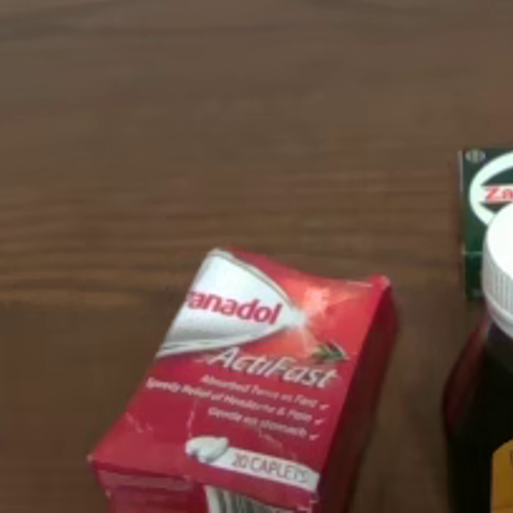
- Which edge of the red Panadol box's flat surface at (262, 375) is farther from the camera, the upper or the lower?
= The upper edge.
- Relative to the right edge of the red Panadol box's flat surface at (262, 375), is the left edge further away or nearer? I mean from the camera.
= Further away.
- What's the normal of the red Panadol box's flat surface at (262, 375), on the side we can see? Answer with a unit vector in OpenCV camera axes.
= x=-0.15, y=-0.69, z=-0.71
